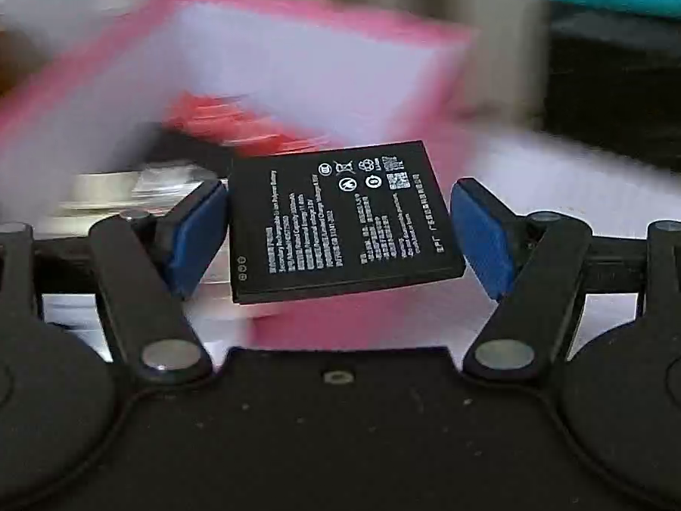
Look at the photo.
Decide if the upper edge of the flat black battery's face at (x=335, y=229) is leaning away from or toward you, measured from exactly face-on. Away from me
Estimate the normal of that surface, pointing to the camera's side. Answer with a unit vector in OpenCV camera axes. (-0.01, -0.51, -0.86)
